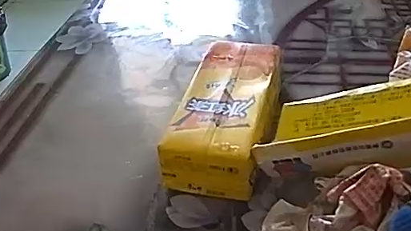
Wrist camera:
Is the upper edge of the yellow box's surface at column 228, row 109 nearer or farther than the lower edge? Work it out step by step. Normal (right, down, forward): x=-0.05, y=-0.80, z=-0.60
Result: Farther.
